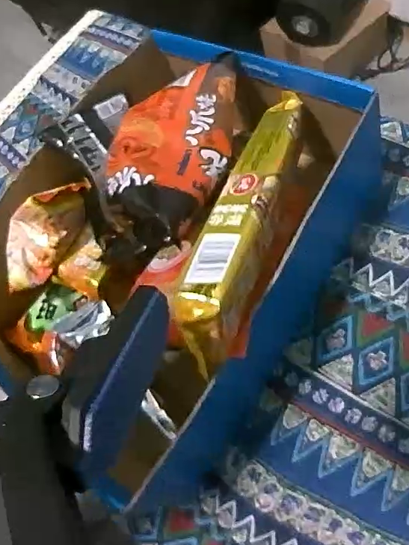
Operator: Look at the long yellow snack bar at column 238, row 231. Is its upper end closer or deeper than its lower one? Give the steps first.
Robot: Ends: upper column 292, row 93; lower column 186, row 369
Axis, lower to upper (right, down, forward): (0.31, -0.76, 0.57)
Result: Deeper
